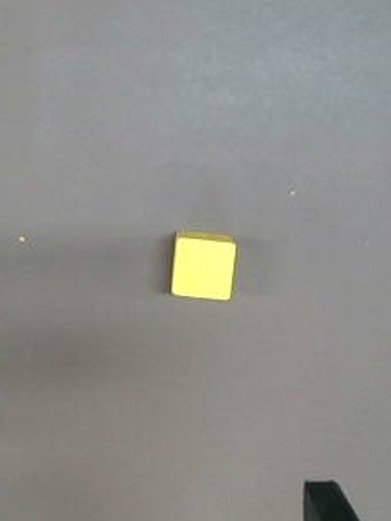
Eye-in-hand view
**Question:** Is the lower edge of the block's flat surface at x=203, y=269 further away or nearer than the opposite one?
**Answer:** further away

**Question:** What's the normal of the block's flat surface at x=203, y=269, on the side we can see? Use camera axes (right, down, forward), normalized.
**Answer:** (-0.02, 0.18, -0.98)

